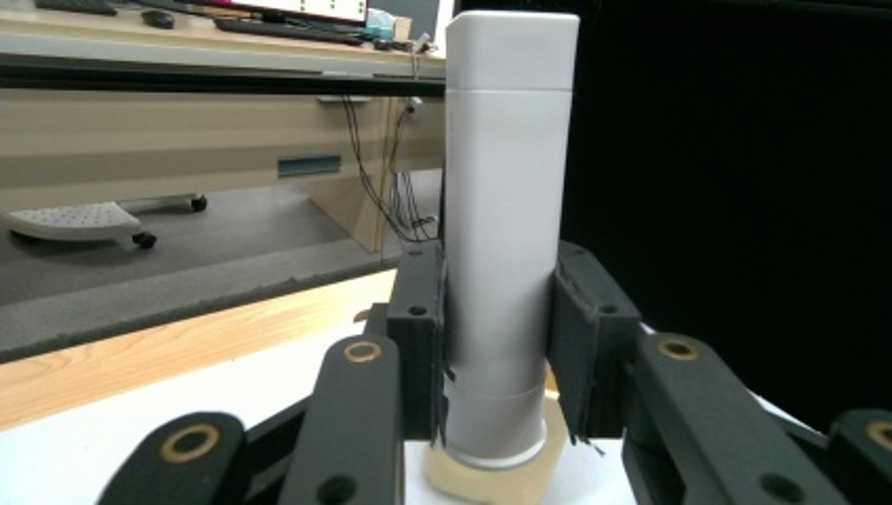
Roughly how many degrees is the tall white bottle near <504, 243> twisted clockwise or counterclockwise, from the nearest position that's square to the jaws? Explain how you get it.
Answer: Ends: upper <524, 12>; lower <485, 467>
Axis, lower to upper (right, down, forward): (0.05, -0.96, -0.29)
Fingers: (0.00, -0.30, 0.95)
Result: clockwise by 3°
